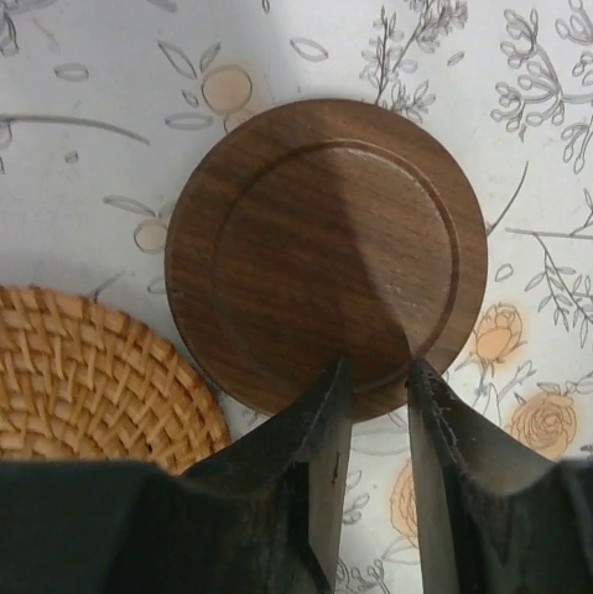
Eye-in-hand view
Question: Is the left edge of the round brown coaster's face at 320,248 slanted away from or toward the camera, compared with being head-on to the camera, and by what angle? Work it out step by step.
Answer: Normal (right, down, forward): [0.09, 0.19, -0.98]
Result: 8 degrees toward

